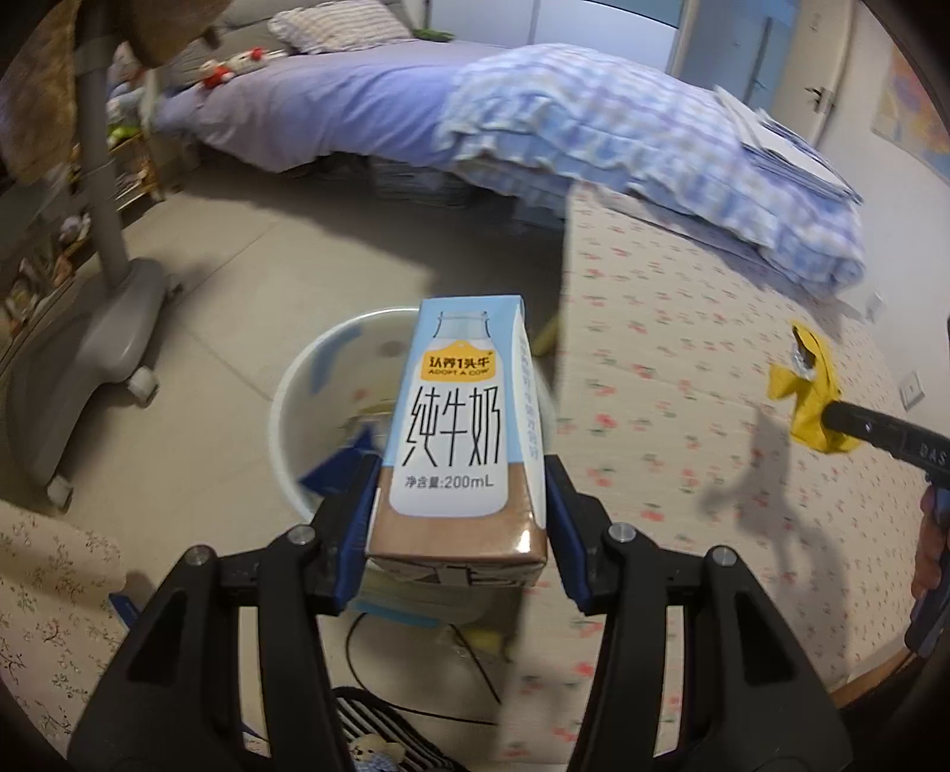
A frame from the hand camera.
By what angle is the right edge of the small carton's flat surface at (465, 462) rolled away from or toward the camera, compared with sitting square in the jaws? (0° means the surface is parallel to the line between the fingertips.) 4 degrees toward the camera
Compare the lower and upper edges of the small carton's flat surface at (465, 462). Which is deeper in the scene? The upper edge
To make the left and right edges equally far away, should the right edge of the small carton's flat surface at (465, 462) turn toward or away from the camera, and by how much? Turn it 3 degrees away from the camera
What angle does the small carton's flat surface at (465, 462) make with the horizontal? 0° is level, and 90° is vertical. 11 degrees
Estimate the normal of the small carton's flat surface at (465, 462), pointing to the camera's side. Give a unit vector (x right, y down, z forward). x=-0.03, y=-0.62, z=-0.78
